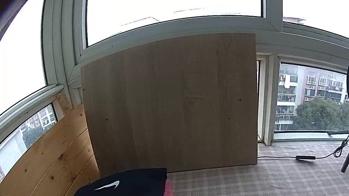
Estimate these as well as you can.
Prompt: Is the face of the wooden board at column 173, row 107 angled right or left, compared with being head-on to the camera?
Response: left

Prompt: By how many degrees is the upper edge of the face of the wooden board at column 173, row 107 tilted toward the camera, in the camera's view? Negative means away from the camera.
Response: 6

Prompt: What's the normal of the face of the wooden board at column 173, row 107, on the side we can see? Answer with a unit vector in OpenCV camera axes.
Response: (-0.18, 0.05, -0.98)

